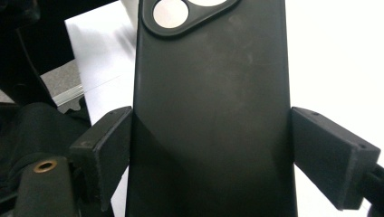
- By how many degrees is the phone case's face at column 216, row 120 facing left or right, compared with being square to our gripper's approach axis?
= Left by 1°.
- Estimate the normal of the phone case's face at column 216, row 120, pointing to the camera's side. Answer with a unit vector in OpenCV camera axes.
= x=-0.01, y=-0.12, z=-0.99
